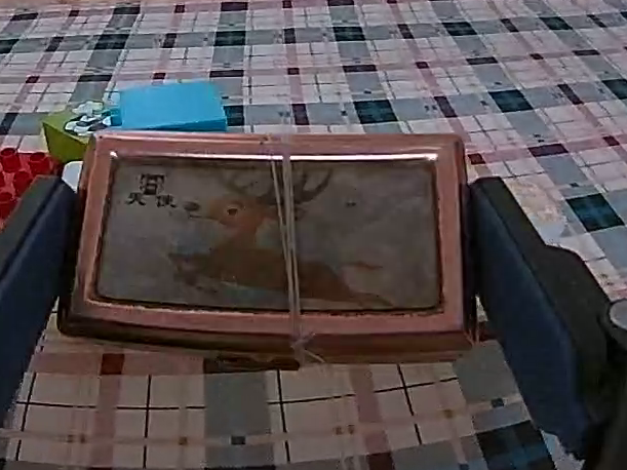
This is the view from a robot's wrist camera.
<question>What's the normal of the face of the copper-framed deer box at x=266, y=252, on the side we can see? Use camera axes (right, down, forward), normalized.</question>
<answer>x=-0.02, y=-0.30, z=-0.95</answer>
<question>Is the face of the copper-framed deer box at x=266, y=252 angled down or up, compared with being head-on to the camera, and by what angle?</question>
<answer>16° up</answer>
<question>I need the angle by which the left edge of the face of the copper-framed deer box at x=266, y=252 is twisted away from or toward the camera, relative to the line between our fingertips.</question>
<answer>5° away</answer>
